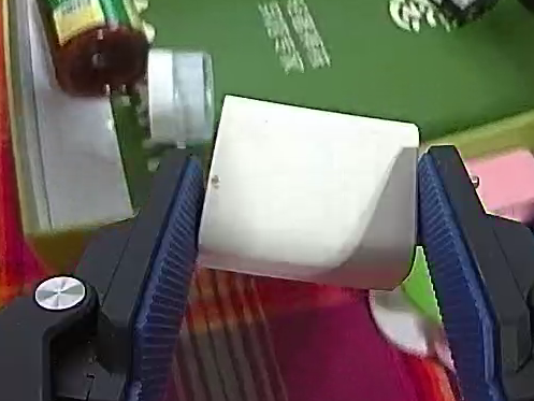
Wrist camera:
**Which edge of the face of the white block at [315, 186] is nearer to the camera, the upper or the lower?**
lower

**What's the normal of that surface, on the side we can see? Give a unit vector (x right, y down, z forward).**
x=0.07, y=-0.20, z=-0.98

